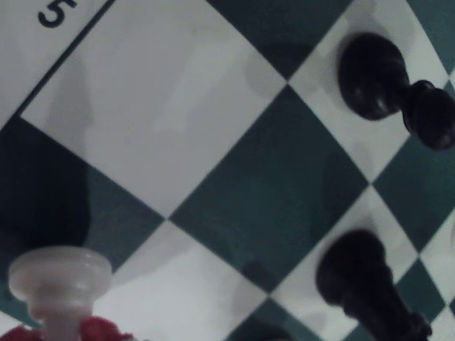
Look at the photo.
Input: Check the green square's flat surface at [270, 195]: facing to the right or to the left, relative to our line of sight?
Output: To the right
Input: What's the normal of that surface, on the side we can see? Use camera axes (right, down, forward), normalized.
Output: x=0.36, y=0.45, z=-0.82
